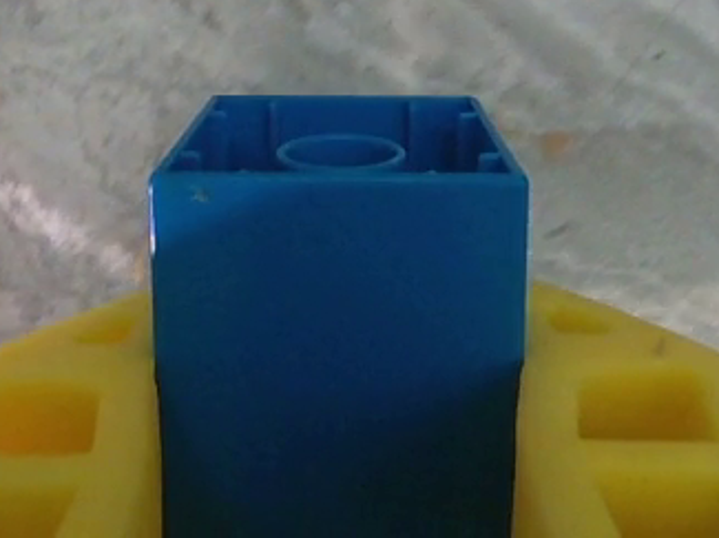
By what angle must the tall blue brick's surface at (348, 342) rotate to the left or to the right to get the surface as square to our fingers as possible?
0°.
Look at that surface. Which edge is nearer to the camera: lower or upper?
Upper.
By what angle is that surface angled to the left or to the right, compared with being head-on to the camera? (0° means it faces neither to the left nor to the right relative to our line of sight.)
Right by 1°.
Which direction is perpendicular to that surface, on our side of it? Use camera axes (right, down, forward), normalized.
[0.03, 0.36, -0.93]
